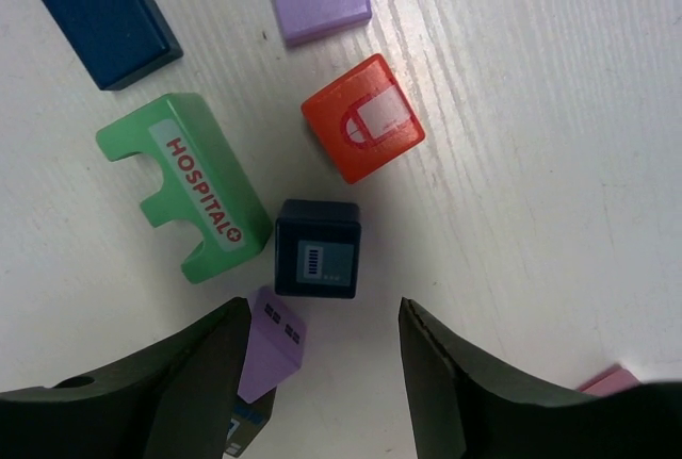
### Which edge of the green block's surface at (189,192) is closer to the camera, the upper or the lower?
the upper edge

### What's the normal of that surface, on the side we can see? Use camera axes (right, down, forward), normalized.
(0.01, 0.30, -0.95)

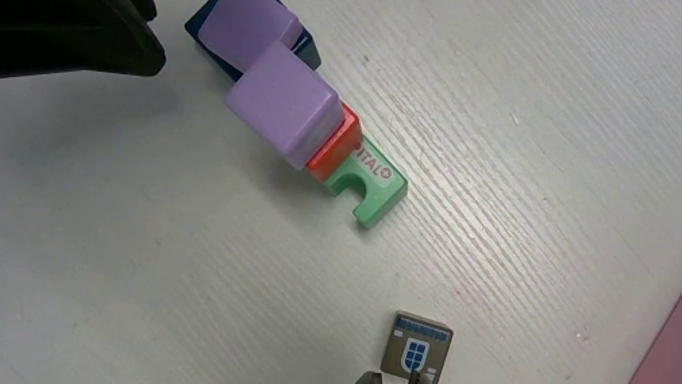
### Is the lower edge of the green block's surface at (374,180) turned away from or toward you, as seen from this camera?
toward me

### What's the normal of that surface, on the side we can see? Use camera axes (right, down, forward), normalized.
(-0.05, -0.16, -0.99)

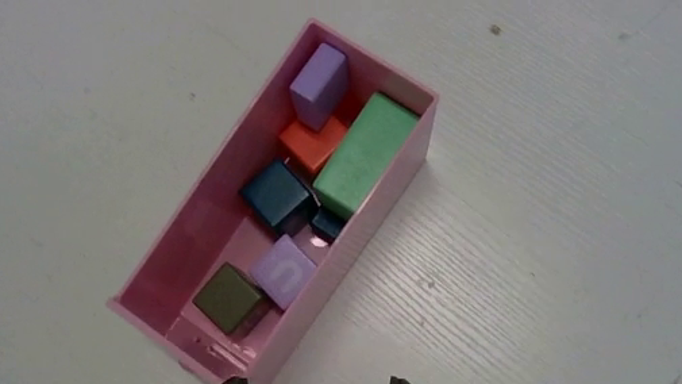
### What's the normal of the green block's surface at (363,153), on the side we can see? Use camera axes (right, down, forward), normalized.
(-0.11, -0.30, -0.95)

